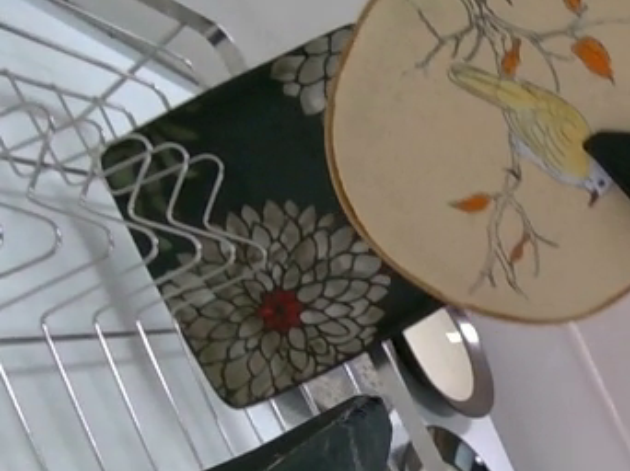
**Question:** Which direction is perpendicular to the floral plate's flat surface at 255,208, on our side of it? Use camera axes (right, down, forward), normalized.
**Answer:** [-0.24, -0.17, -0.96]

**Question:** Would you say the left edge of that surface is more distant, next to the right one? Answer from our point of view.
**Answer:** yes

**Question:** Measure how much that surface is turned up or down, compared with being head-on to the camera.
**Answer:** 12 deg up

